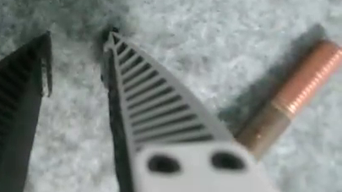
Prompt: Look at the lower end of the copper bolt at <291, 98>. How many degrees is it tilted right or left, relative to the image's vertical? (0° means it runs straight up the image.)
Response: left by 39 degrees

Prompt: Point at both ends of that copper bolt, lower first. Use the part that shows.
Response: <248, 151> and <334, 43>

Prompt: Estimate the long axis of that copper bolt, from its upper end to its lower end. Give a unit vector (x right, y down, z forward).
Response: x=-0.65, y=0.76, z=0.00

